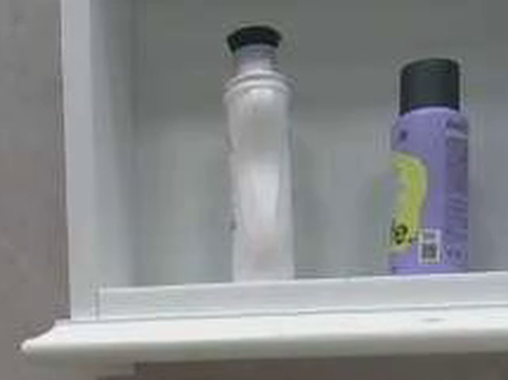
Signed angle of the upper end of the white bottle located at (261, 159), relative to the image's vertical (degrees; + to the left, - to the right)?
2
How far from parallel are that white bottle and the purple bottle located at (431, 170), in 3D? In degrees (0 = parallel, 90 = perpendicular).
2°
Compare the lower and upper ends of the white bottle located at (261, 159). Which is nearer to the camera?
the lower end
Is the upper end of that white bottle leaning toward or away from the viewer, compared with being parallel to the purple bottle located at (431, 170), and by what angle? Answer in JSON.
{"direction": "none", "degrees": 0}
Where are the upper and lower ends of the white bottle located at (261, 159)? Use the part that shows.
(255, 26) and (266, 280)
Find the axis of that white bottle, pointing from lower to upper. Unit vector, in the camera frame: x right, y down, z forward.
(-0.05, -0.95, 0.31)
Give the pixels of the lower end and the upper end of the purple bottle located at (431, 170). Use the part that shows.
(430, 273) and (431, 59)
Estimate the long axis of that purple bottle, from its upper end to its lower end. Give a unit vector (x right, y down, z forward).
(0.01, 0.95, -0.32)
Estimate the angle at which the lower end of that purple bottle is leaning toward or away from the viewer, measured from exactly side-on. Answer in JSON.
{"direction": "toward", "degrees": 19}
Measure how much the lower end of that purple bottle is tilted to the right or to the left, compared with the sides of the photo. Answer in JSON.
{"direction": "none", "degrees": 0}
